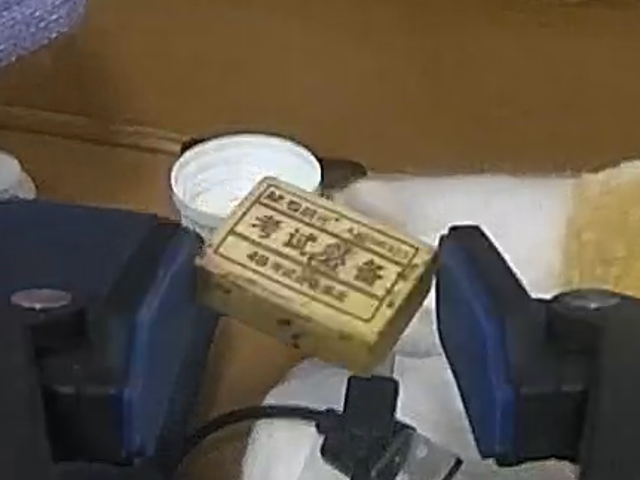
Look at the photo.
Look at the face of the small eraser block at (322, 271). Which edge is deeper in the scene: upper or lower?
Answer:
Upper
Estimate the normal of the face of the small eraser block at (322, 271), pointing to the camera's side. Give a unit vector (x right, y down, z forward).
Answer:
(0.07, -0.54, -0.84)
